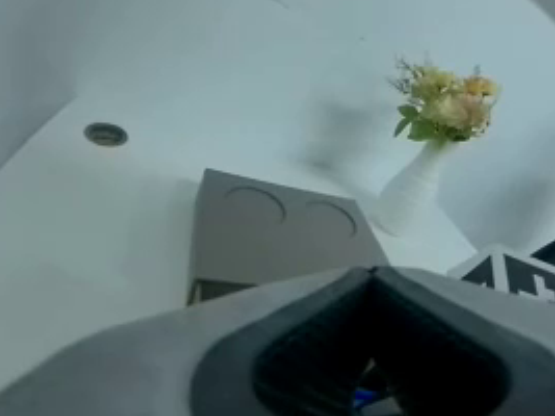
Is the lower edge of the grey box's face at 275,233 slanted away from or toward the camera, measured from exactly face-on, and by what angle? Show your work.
Normal (right, down, forward): [0.33, -0.75, -0.58]
Result: toward the camera by 48°

